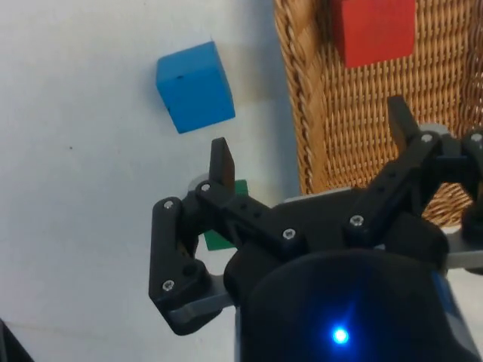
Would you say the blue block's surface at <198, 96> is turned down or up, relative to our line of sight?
down
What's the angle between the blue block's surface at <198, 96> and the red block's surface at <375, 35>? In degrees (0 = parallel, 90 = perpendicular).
3°
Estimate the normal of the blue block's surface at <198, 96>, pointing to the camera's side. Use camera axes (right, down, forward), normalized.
[0.07, 0.61, -0.79]
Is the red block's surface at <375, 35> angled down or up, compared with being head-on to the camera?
down
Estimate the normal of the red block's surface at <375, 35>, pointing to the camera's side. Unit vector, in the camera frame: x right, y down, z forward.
[0.04, 0.64, -0.76]
